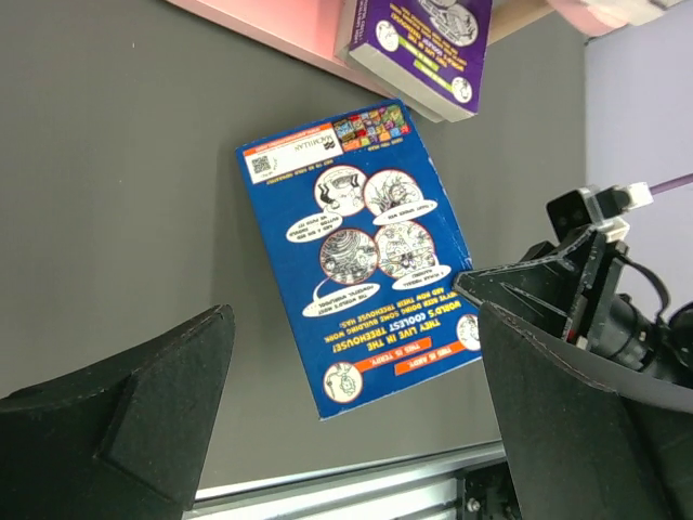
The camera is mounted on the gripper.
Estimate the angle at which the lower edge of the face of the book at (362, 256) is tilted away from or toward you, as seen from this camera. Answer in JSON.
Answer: {"direction": "toward", "degrees": 17}
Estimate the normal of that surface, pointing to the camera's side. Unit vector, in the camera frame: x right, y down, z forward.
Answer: x=0.04, y=-0.28, z=-0.96
